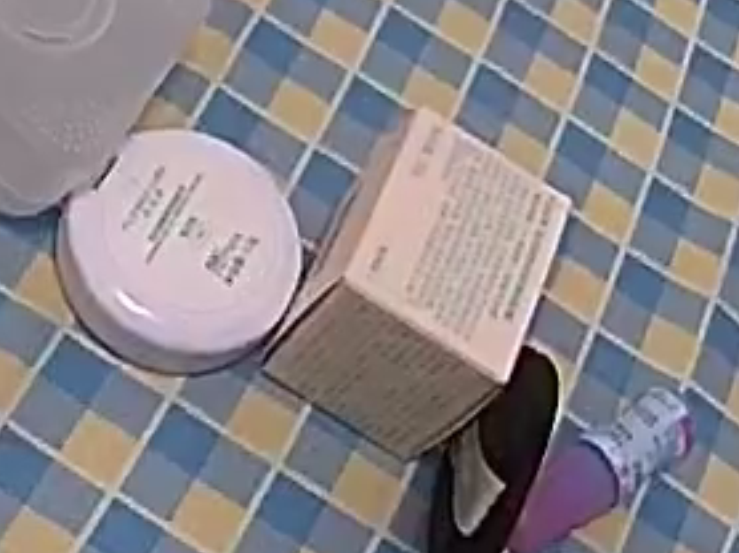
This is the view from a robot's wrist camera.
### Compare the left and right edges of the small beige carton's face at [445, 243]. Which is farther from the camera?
the right edge

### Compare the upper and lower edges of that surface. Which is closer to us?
the lower edge

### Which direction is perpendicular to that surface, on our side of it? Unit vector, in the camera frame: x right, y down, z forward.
[0.38, -0.43, -0.82]

